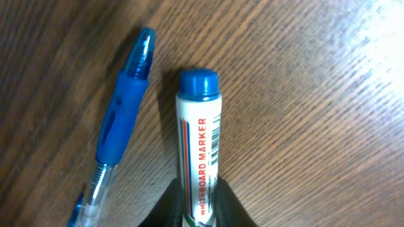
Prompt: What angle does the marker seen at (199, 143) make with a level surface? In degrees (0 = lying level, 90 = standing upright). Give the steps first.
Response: Ends: lower (199, 226); upper (199, 69)
Axis, upper to lower (right, down, forward): [0.00, 0.94, 0.34]
Up: [-0.09, 0.38, -0.92]
Result: 2 degrees

